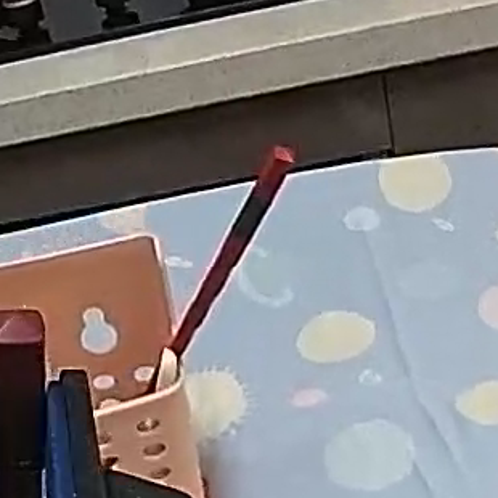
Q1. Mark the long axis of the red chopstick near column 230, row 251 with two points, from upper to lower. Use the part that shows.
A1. column 287, row 147 and column 170, row 355

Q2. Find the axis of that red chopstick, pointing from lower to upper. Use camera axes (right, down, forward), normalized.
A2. [0.40, -0.69, -0.61]

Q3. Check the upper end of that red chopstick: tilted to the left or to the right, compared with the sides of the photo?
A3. Right.

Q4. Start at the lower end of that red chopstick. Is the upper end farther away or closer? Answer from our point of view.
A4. Closer.

